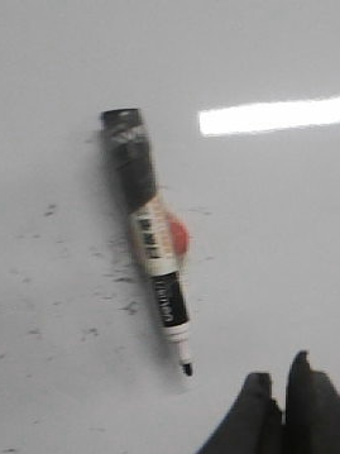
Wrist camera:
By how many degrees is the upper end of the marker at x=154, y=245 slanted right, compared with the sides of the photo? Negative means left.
-15
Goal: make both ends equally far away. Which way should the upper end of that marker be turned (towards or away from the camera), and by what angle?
Turn it 12° away from the camera
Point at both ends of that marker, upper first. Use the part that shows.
x=118, y=109 and x=189, y=375
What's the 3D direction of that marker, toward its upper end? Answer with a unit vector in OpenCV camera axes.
[-0.23, -0.96, -0.18]
